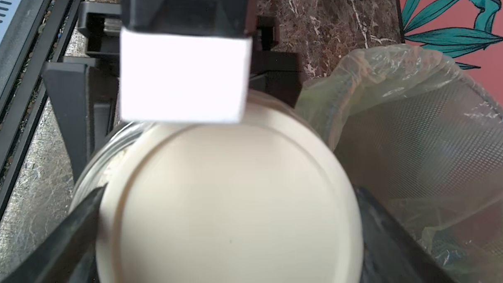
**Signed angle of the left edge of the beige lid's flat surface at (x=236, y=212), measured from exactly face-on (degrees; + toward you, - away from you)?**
2

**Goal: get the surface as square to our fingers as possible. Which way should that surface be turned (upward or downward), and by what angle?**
turn it 27 deg down

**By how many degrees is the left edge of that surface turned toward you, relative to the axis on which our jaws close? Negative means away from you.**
0

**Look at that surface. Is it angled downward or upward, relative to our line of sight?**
down

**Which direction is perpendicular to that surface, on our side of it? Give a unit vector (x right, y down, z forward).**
[0.08, 0.30, -0.95]

